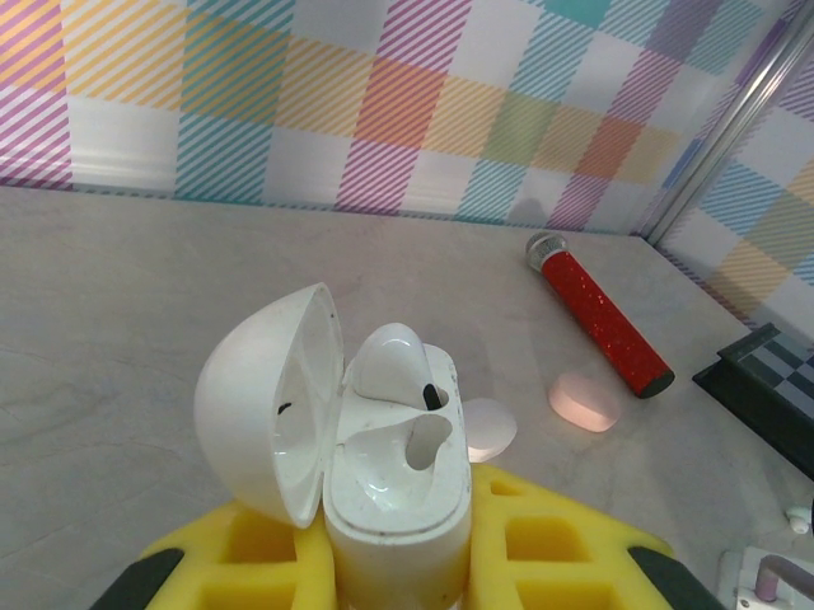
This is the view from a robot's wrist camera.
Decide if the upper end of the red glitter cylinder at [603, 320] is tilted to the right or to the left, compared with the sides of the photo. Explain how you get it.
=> Ends: upper [550, 254]; lower [660, 391]
Result: to the left
